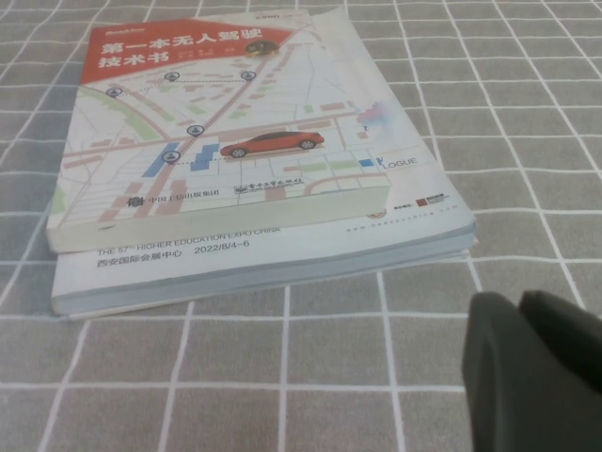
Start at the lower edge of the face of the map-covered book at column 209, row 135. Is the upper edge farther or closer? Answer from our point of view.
farther
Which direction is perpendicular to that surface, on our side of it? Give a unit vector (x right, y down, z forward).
(-0.01, -0.74, -0.67)
